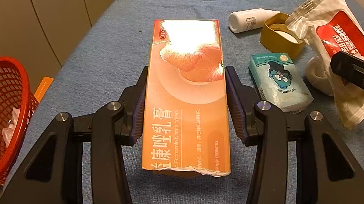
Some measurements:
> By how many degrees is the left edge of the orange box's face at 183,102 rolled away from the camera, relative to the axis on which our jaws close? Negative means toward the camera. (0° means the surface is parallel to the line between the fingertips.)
-3
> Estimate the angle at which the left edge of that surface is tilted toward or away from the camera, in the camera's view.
2 degrees toward.
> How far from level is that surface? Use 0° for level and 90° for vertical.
13 degrees.
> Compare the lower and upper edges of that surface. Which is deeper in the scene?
Upper.
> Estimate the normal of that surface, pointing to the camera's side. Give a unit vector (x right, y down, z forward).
x=0.03, y=-0.28, z=-0.96
